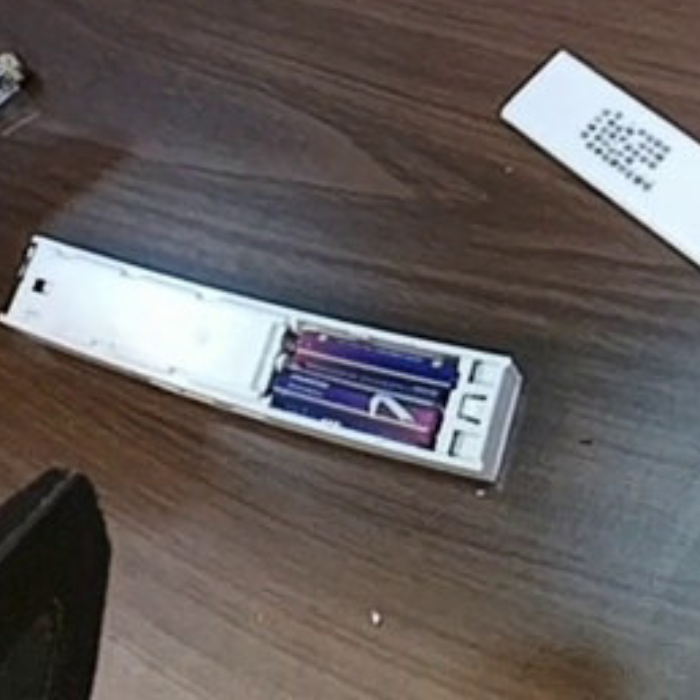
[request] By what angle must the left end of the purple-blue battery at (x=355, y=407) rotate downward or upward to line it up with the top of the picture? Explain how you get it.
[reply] Ends: left (x=271, y=384); right (x=439, y=428)
Result: turn it down by 15 degrees
